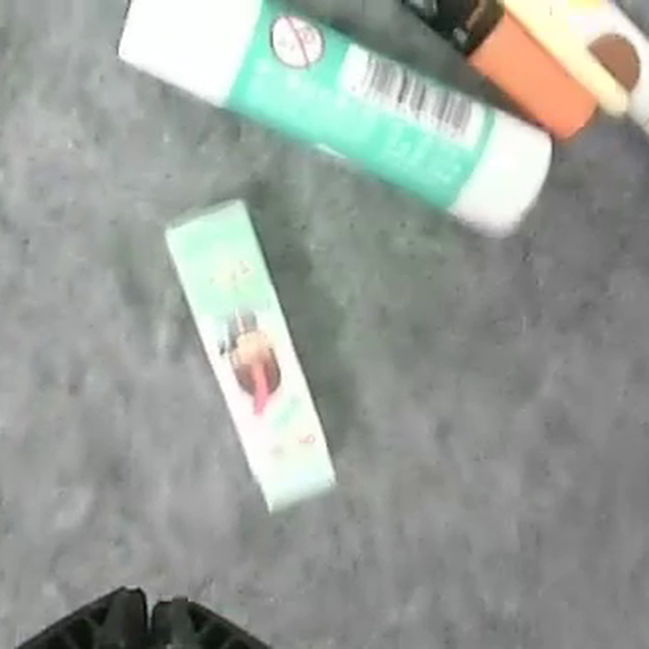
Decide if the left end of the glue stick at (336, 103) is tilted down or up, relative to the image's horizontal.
Up.
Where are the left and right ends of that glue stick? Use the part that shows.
(127, 14) and (540, 190)
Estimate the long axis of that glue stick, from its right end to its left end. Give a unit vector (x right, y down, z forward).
(-0.92, -0.36, -0.18)
